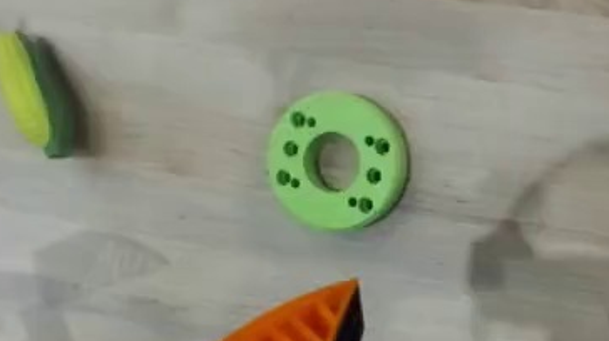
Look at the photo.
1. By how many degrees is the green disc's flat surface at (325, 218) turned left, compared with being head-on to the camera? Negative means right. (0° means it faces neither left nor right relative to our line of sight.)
22
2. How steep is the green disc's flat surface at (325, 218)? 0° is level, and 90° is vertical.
0°
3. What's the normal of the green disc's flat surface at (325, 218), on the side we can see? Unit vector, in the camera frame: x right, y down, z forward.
[-0.41, -0.04, -0.91]
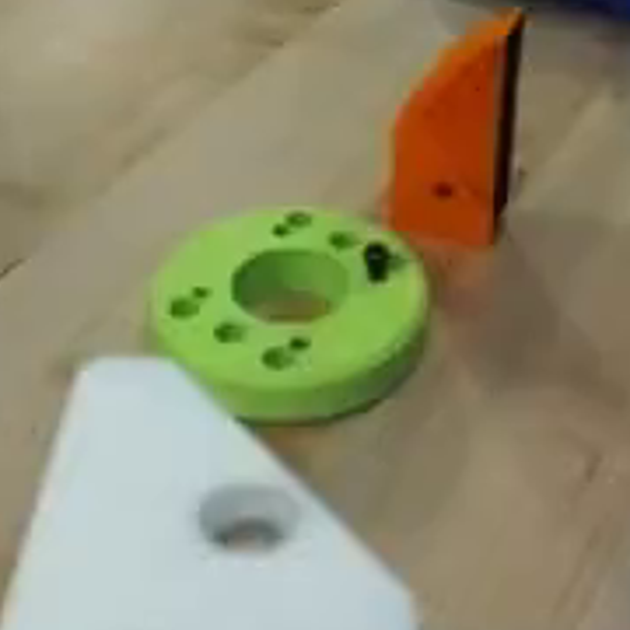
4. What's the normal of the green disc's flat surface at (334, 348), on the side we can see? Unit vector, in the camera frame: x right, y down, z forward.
[-0.04, -0.74, -0.68]
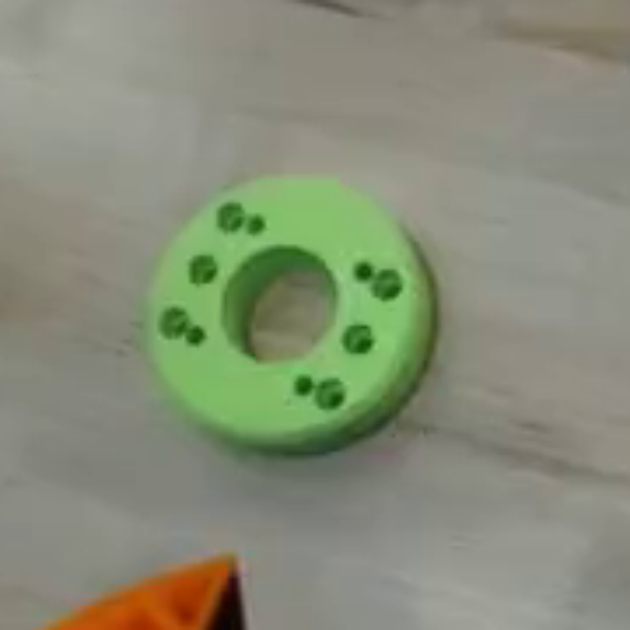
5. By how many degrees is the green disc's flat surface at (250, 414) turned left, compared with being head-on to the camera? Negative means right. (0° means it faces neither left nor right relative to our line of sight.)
21
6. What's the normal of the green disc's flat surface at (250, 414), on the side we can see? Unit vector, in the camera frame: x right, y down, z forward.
[-0.30, -0.34, -0.89]
